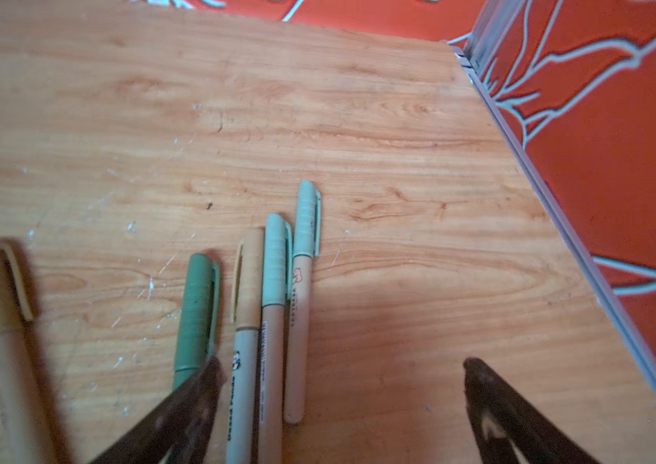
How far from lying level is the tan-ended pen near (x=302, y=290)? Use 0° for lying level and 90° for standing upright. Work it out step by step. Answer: Ends: upper (x=311, y=181); lower (x=290, y=423)
Axis, lower to upper (right, down, forward): x=0.04, y=-0.87, z=0.50
Up: x=0.11, y=-0.51, z=-0.85
Result: 1°
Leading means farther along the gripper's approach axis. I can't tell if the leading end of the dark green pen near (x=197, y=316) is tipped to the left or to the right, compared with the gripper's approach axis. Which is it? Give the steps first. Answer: Ends: upper (x=205, y=254); lower (x=189, y=387)
Axis, lower to upper (right, down, forward): x=-0.12, y=-0.86, z=0.50
Fingers: x=0.04, y=-0.47, z=0.88
Result: To the left
